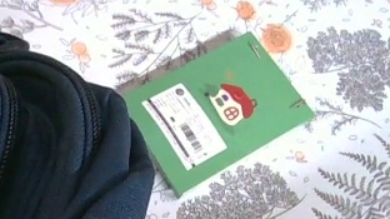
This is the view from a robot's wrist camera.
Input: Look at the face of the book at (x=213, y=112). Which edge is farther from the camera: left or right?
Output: The right edge.
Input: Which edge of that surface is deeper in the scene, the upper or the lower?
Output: The upper edge.
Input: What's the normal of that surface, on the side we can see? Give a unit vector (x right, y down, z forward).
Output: [0.43, -0.48, -0.77]
